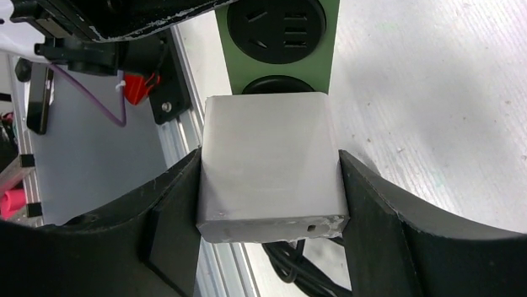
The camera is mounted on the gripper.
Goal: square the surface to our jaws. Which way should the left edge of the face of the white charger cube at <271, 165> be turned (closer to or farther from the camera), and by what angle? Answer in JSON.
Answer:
{"turn": "closer", "degrees": 1}
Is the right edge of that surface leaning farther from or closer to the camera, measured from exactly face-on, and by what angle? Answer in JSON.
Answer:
{"direction": "closer", "degrees": 2}
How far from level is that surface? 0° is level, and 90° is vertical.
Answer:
43 deg.
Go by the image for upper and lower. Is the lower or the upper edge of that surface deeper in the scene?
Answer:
The upper edge.
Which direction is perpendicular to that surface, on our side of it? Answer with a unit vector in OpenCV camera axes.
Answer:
x=-0.06, y=-0.45, z=-0.89
